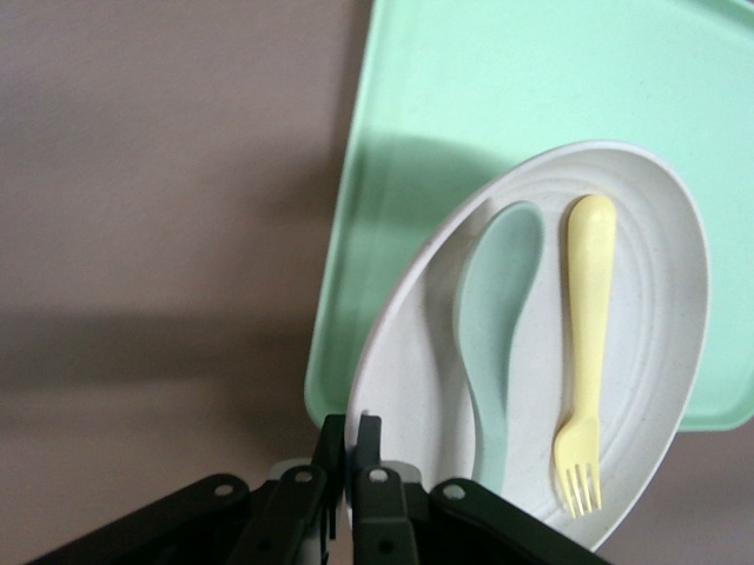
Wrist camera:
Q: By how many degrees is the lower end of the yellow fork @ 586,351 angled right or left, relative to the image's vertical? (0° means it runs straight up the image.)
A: 4 degrees left
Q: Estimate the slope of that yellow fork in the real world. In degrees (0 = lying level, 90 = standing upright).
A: 2 degrees
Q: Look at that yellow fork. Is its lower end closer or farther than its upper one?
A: farther
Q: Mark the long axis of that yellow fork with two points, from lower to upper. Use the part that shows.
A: 574,517 and 597,194
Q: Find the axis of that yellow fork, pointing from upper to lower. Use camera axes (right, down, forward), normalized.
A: (0.08, 0.95, 0.29)
